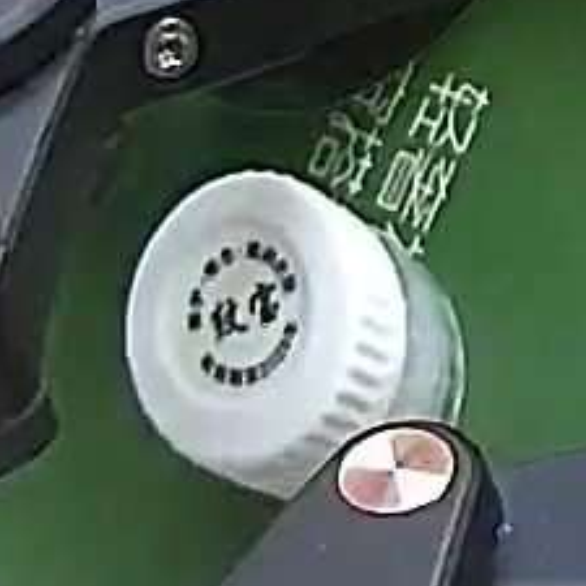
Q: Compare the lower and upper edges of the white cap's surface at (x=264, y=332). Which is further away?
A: Upper.
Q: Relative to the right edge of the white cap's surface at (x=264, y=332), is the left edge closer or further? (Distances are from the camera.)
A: Further.
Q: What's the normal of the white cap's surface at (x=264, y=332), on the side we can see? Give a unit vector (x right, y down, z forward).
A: [-0.57, -0.28, -0.77]
